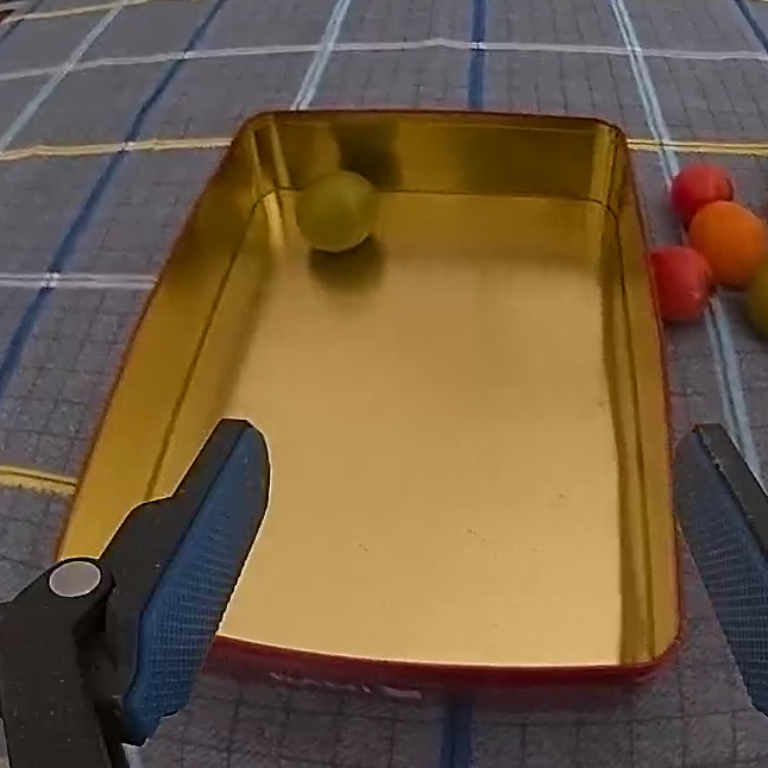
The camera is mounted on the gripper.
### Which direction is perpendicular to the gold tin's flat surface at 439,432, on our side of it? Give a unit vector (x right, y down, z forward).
[-0.09, -0.57, -0.82]

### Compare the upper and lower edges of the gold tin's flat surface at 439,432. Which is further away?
upper

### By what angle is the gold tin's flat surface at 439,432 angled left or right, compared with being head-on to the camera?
left by 2 deg

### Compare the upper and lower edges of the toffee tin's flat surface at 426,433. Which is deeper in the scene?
upper

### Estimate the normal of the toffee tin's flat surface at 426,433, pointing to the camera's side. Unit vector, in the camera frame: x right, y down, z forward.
[-0.09, -0.57, -0.82]

